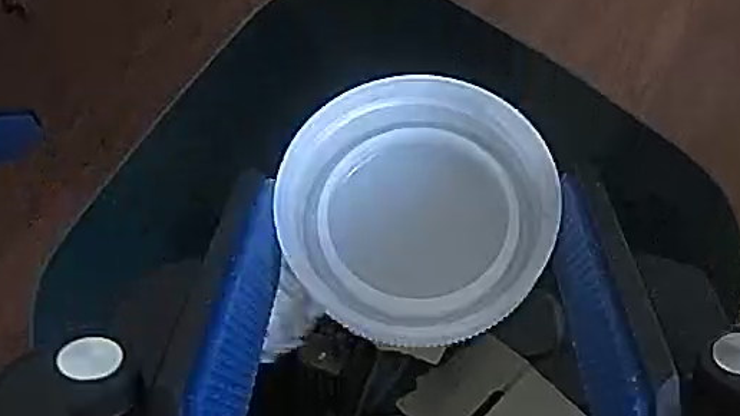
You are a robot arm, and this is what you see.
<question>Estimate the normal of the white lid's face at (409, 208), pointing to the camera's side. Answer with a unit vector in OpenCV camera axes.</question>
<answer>(-0.13, -0.13, -0.98)</answer>
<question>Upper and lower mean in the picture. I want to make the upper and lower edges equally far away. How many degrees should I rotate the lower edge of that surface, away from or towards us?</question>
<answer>turn it away from us by 7 deg</answer>
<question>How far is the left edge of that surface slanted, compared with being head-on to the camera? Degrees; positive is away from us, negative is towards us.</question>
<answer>5</answer>
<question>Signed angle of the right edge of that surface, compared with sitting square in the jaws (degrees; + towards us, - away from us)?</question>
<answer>5</answer>
